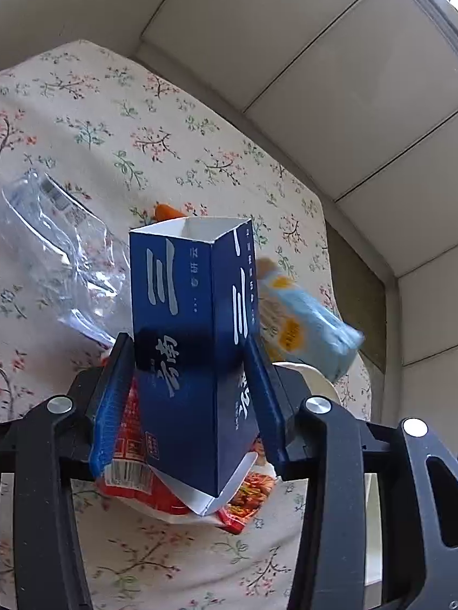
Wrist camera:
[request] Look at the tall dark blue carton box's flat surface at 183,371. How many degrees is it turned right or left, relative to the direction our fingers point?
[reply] Left by 28°
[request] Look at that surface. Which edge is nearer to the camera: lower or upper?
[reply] Upper
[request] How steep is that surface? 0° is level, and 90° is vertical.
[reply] 70°
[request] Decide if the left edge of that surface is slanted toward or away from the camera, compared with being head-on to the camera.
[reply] Away
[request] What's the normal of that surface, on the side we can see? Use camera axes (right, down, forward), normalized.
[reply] x=-0.35, y=0.27, z=-0.90
